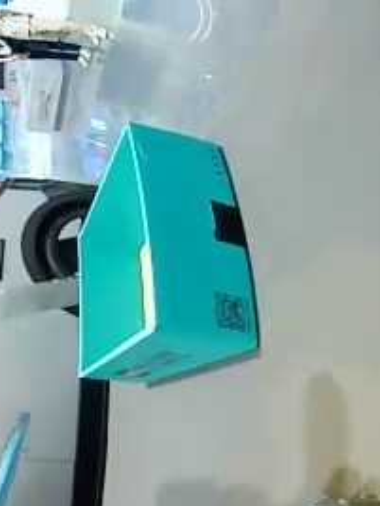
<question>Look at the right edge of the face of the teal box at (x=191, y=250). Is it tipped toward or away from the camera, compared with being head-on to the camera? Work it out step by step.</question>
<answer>Normal (right, down, forward): (0.48, -0.43, -0.77)
Result: away</answer>
